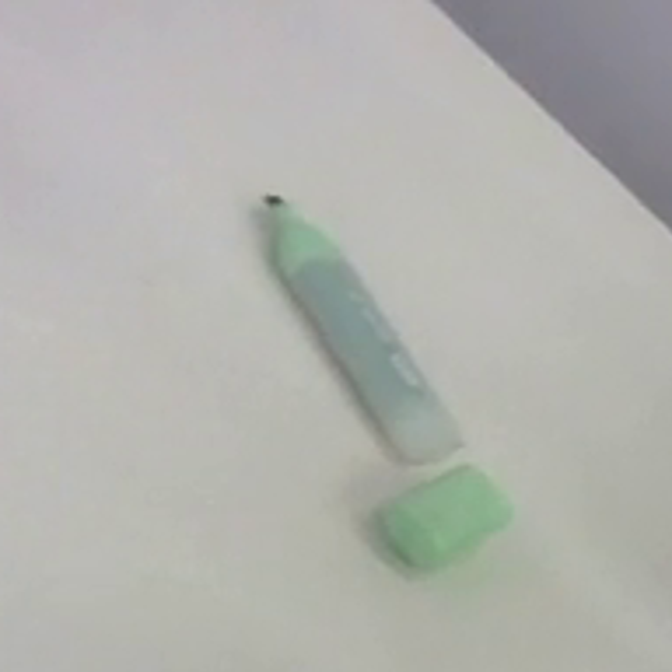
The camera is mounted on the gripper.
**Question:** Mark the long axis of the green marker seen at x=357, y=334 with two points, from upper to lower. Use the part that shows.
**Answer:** x=265, y=199 and x=441, y=458

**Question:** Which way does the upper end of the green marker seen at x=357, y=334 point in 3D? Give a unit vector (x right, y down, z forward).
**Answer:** (-0.49, -0.75, 0.45)

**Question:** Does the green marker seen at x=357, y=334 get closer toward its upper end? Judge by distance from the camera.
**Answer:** No.

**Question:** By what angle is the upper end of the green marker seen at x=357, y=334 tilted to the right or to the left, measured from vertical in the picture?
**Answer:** 34 degrees left.

